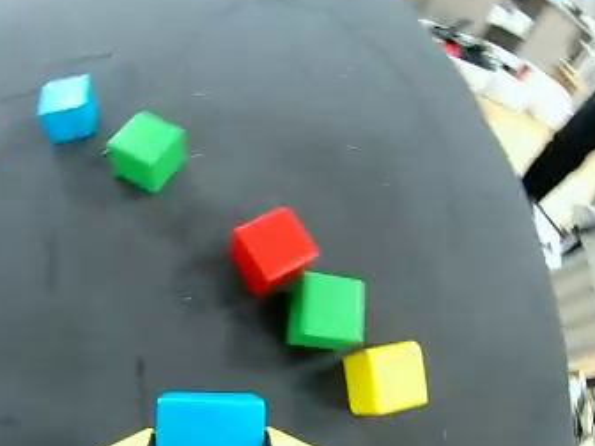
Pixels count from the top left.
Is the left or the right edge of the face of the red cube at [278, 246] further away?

right

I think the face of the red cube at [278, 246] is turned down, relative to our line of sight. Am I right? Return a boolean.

false

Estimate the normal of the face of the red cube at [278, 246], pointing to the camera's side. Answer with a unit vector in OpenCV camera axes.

[0.27, -0.46, -0.84]

